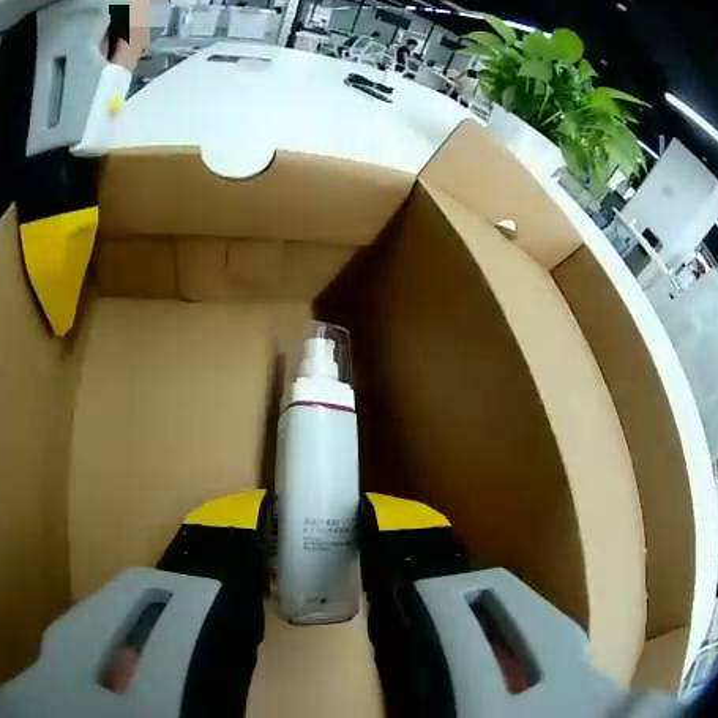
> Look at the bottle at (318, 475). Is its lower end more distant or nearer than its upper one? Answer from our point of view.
Nearer
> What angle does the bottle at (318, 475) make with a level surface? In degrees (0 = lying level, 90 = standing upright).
1 deg
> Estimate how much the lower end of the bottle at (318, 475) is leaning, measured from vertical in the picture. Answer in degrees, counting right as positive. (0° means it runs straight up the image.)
-2
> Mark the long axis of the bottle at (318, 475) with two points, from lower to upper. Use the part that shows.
(310, 624) and (323, 322)
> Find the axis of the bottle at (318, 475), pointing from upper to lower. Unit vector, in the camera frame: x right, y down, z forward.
[0.04, 0.84, -0.54]
